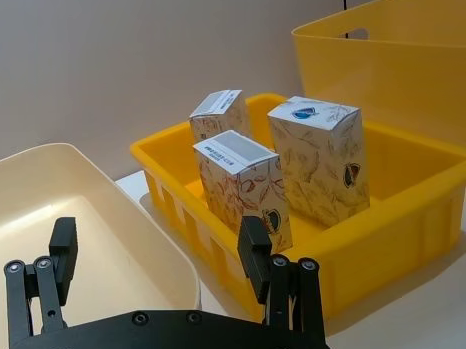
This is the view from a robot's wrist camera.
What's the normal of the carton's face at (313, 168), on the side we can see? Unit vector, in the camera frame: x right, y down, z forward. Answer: x=-0.69, y=0.51, z=-0.50
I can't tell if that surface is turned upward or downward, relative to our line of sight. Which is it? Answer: Downward
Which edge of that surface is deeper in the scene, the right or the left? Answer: The left edge
